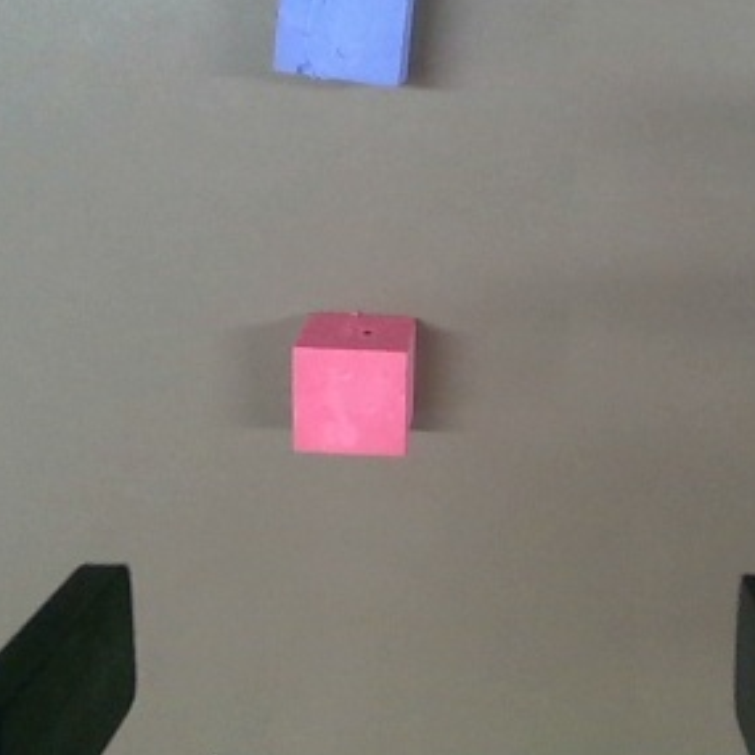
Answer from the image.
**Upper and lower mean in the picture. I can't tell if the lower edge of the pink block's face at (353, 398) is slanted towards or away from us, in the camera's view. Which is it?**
Away

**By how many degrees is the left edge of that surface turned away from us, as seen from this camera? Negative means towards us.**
6

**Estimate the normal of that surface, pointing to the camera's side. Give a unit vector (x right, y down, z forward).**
[-0.07, 0.34, -0.94]

